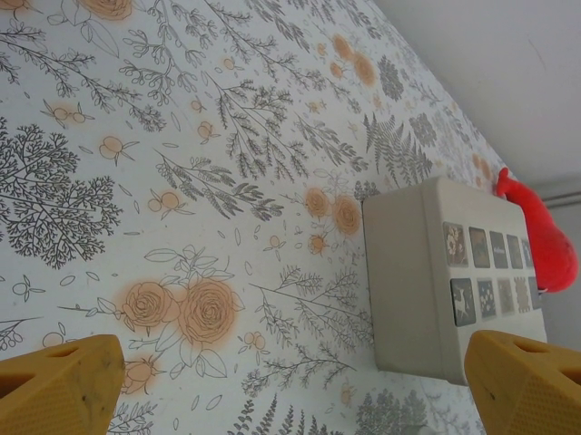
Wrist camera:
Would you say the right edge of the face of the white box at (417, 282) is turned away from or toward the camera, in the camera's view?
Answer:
toward
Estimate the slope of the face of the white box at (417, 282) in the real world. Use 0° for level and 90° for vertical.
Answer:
86 deg
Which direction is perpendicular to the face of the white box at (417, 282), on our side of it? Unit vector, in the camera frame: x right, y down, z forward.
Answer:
(-0.79, -0.10, -0.61)
